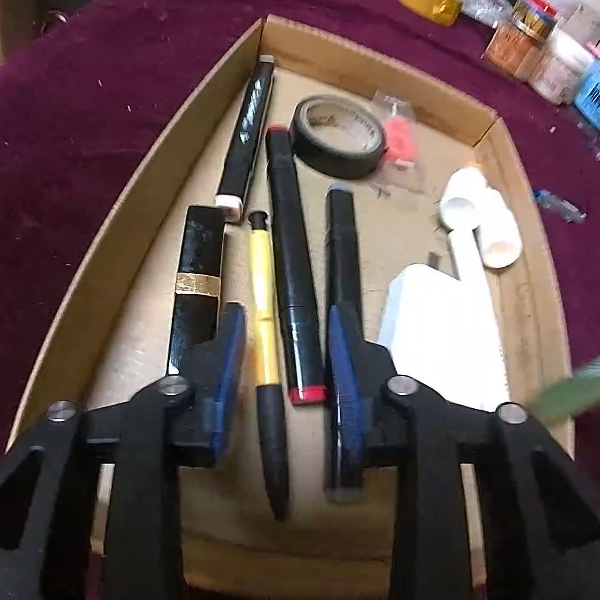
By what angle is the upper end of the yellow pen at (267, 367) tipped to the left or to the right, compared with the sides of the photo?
4° to the left

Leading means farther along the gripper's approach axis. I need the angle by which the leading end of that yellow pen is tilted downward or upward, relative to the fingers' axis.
41° upward

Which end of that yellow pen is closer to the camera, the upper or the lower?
the lower end

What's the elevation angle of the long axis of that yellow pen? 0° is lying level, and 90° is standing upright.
2°

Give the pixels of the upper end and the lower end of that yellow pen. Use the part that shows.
(259, 210) and (279, 520)

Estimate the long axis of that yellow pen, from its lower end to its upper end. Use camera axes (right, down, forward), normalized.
x=-0.10, y=-0.93, z=0.36

